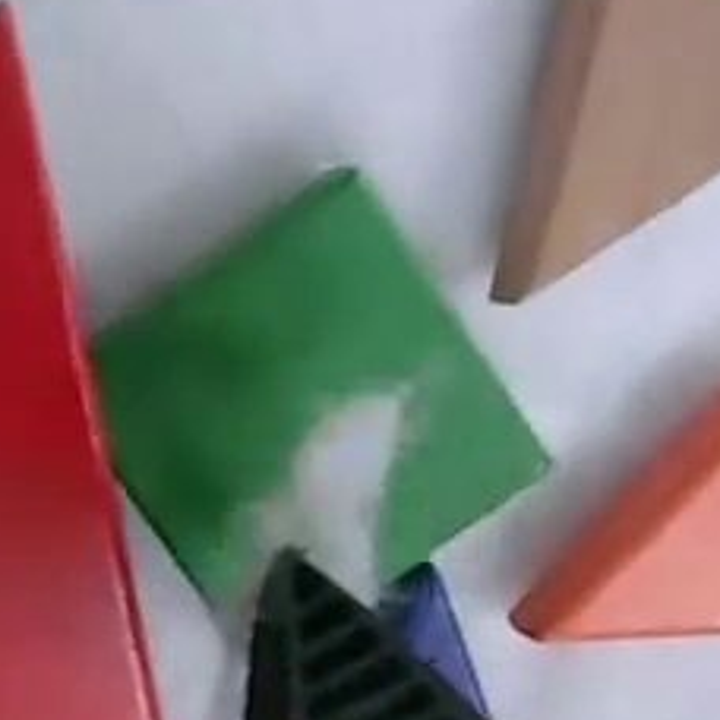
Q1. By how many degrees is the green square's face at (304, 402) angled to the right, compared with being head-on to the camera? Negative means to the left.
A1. 15

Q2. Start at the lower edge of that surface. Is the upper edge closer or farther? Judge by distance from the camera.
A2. closer

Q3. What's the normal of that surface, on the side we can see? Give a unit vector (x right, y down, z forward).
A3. [0.29, 0.15, -0.95]

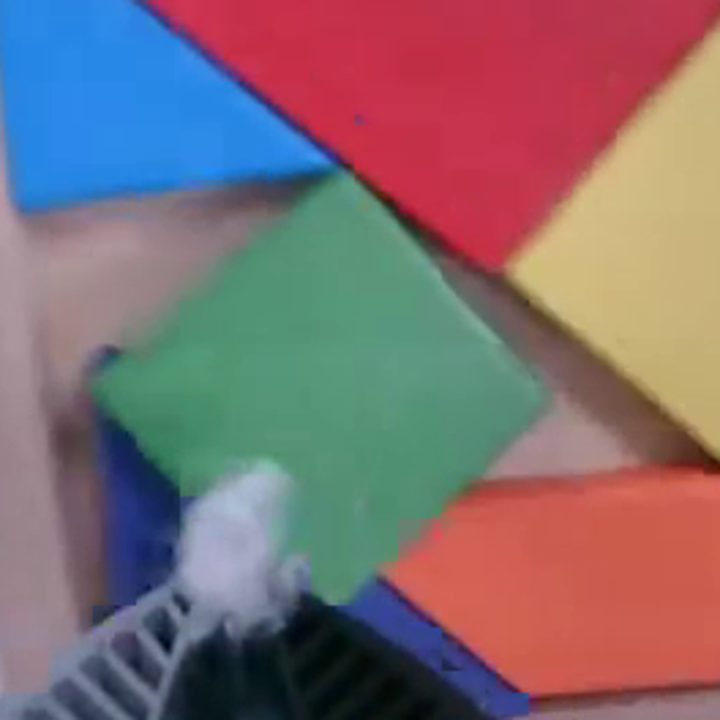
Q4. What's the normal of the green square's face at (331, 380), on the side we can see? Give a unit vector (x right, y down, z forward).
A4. [0.01, 0.19, -0.98]

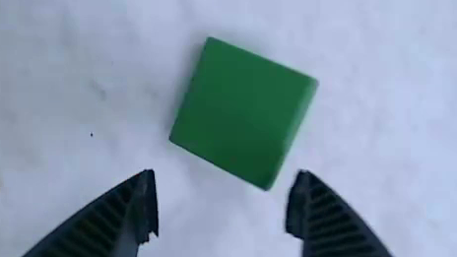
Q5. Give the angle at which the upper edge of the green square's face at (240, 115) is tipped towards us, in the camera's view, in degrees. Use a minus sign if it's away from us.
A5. 6

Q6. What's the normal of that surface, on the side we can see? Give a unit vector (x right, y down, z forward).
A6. [-0.19, 0.13, -0.97]

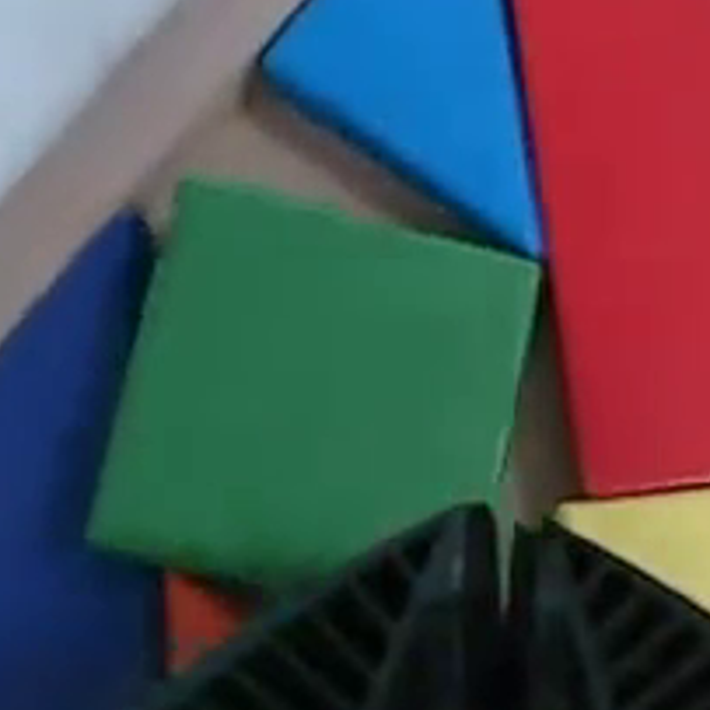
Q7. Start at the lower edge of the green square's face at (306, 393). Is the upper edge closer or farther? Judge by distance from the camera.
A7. farther

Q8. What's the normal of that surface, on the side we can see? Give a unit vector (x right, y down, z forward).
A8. [-0.12, -0.18, -0.98]

